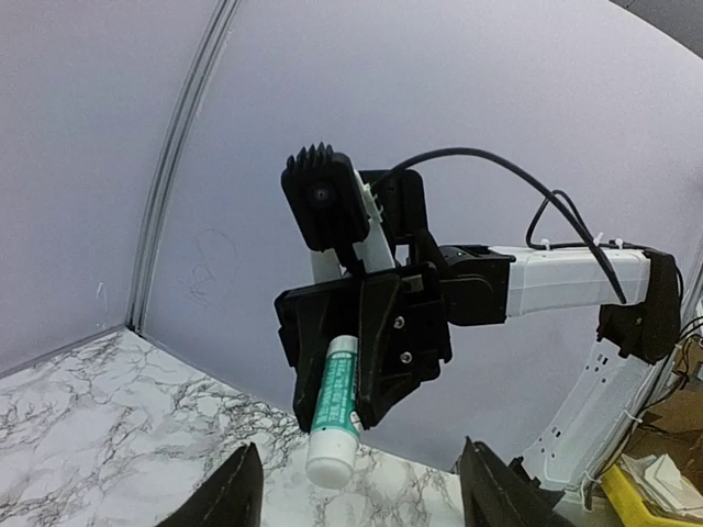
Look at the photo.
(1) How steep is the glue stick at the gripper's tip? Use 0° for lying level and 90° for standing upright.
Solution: 13 deg
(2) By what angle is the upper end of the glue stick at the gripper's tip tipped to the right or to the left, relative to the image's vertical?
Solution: Right by 6 deg
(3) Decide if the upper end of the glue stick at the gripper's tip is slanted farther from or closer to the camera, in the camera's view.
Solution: Farther
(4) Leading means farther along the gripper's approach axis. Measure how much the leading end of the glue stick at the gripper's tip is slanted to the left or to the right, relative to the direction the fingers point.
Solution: Right by 1 deg
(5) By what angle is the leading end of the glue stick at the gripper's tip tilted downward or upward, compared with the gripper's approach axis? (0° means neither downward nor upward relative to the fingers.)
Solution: 0 deg
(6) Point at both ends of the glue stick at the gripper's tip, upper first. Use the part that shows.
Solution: (343, 335) and (328, 488)
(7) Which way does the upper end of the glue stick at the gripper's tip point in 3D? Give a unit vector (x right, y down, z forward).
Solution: (0.04, -0.40, 0.91)
